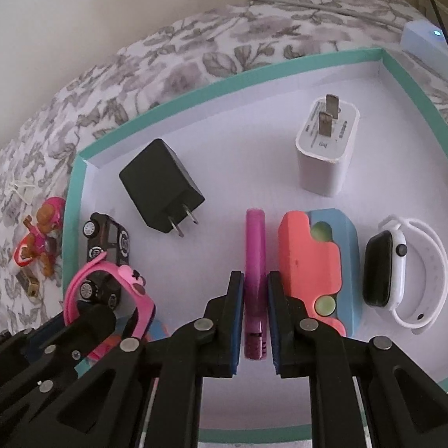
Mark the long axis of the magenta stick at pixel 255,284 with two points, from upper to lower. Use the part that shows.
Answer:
256,208 and 254,360
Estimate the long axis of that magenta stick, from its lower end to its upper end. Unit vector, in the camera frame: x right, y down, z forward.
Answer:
x=0.05, y=-0.96, z=0.28
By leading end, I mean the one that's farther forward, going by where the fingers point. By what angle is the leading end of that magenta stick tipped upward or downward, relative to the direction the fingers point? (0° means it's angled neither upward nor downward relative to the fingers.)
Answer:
Up by 57°.
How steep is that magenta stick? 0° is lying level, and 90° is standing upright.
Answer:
0°.
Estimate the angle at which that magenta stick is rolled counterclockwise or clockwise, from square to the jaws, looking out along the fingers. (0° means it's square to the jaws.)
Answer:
CW by 1°.
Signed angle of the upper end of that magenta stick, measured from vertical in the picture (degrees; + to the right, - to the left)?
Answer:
1
